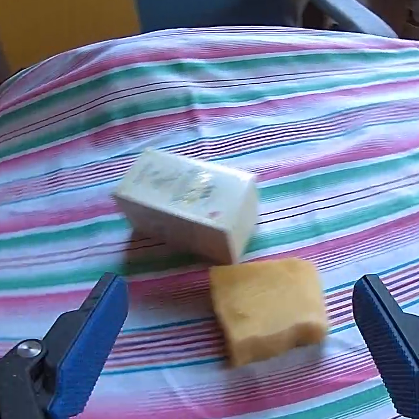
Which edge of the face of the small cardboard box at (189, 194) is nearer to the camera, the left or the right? right
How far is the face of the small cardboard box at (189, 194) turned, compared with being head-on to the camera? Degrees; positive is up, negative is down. 38
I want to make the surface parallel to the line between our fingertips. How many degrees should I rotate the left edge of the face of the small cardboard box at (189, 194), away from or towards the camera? turn it 6° towards the camera
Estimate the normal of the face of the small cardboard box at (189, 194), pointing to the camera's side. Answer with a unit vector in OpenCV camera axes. (-0.17, -0.57, -0.80)
